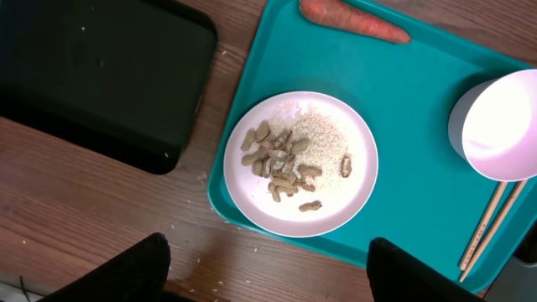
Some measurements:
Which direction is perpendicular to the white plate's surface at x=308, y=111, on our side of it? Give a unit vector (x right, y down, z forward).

x=-0.04, y=0.28, z=-0.96

